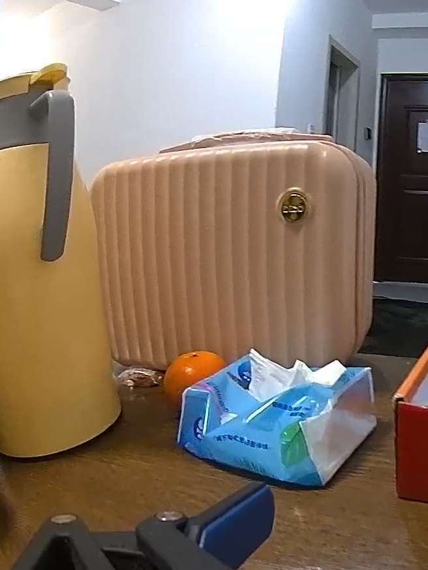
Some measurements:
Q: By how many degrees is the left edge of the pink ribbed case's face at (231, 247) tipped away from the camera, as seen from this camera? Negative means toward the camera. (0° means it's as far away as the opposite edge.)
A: 27
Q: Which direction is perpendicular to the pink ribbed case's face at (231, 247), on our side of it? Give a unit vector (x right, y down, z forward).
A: x=-0.48, y=0.19, z=-0.86
